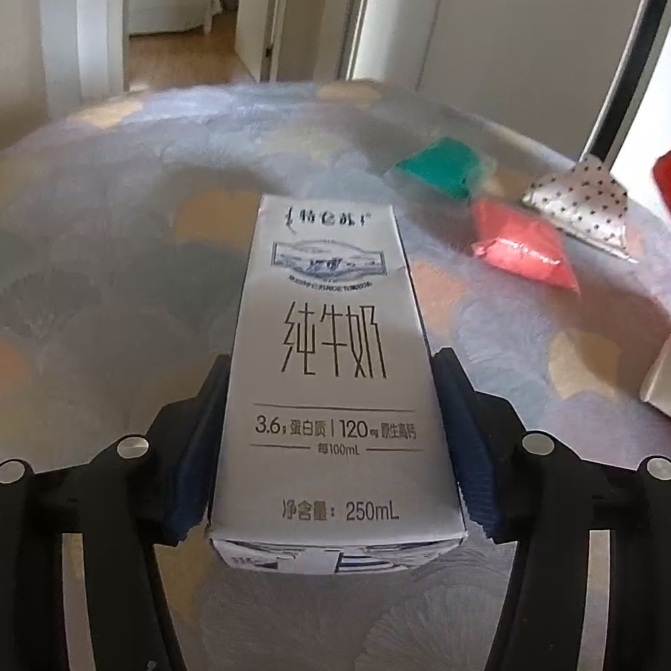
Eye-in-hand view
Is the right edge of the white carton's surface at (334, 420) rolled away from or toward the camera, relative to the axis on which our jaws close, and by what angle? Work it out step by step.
Normal (right, down, forward): (0.10, -0.66, -0.75)
Line between the fingertips: (1.00, 0.00, 0.01)
Result: Away by 5°

